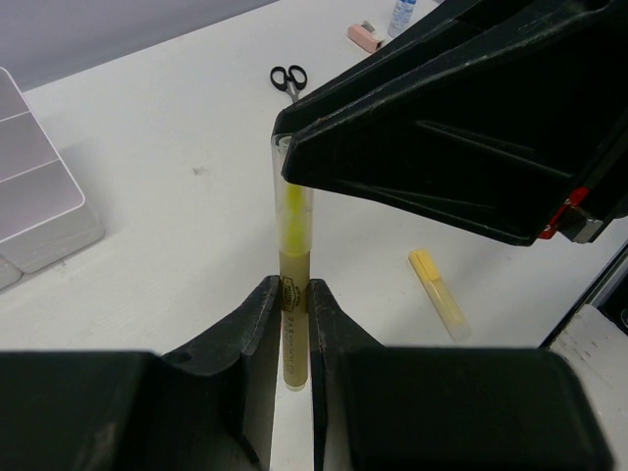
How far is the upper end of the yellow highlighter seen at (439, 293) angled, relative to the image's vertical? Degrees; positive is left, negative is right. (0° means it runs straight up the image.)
29
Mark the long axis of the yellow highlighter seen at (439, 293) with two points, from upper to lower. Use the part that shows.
(415, 250) and (464, 339)
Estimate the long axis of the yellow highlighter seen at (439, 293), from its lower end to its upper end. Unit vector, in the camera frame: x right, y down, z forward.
(-0.39, -0.85, 0.35)
